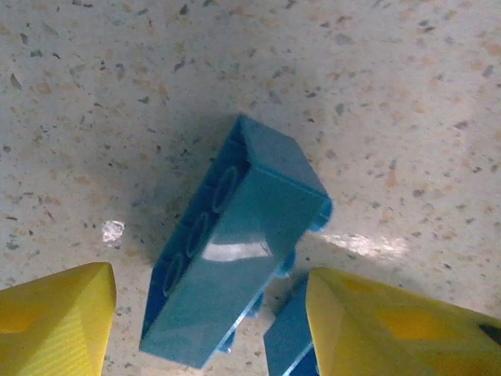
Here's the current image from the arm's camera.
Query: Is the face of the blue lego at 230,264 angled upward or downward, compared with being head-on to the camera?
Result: down
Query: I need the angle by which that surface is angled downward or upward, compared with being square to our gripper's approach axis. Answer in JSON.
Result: {"direction": "up", "degrees": 4}
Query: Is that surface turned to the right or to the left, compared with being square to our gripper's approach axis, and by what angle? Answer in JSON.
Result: {"direction": "left", "degrees": 2}
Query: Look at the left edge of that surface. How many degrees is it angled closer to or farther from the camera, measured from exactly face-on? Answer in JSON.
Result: {"direction": "none", "degrees": 0}
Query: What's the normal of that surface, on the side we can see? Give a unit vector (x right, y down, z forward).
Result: (0.06, 0.47, -0.88)
